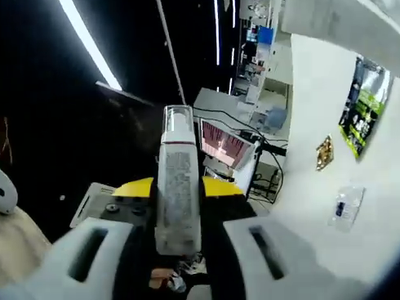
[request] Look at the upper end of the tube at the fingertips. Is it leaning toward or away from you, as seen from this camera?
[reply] away
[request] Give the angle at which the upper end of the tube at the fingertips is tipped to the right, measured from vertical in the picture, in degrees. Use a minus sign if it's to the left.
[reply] 0
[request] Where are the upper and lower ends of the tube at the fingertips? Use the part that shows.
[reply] (179,105) and (178,258)
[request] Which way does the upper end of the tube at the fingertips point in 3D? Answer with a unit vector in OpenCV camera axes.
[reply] (-0.07, -0.85, 0.53)
